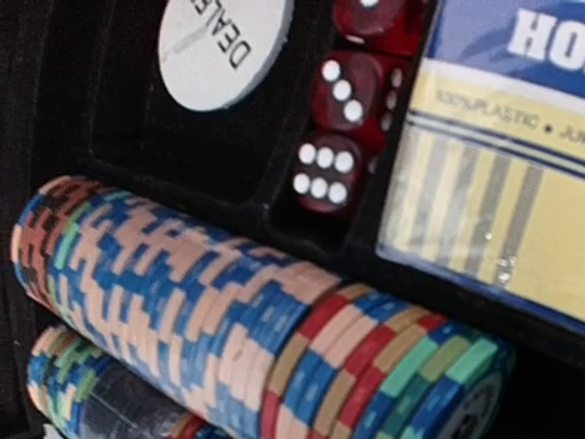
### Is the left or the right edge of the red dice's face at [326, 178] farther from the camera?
the left edge

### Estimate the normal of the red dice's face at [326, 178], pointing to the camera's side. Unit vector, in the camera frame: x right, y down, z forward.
x=-0.60, y=0.12, z=-0.79

